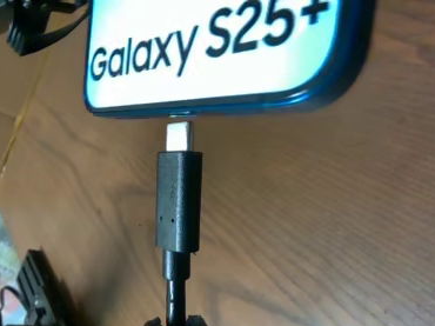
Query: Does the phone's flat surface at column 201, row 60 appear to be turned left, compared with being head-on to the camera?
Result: Yes
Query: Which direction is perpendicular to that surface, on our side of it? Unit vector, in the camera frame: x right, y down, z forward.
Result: [-0.65, -0.07, -0.76]
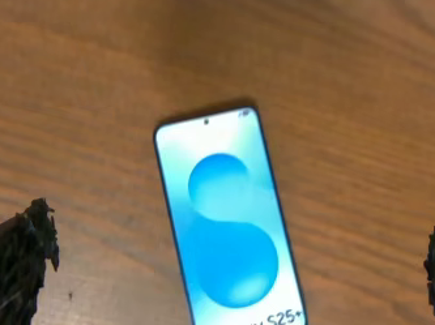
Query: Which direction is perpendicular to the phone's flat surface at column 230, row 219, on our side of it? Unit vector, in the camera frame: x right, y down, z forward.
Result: [0.11, 0.01, -0.99]
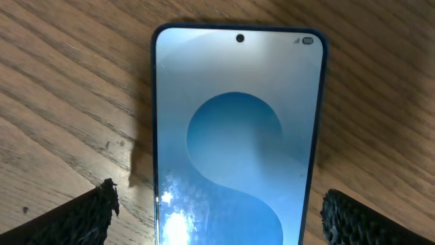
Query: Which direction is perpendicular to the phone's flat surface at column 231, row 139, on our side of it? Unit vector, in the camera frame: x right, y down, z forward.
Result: [0.02, 0.19, -0.98]
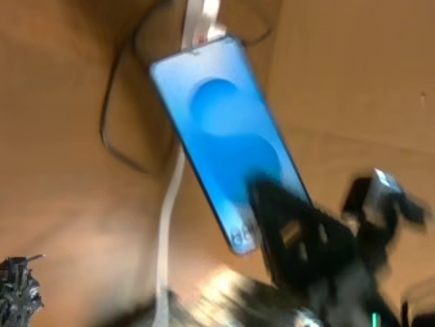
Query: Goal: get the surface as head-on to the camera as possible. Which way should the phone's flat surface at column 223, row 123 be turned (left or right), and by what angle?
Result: Turn it left by 6 degrees
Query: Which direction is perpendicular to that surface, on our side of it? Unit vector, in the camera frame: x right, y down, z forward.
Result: [0.09, 0.16, -0.98]
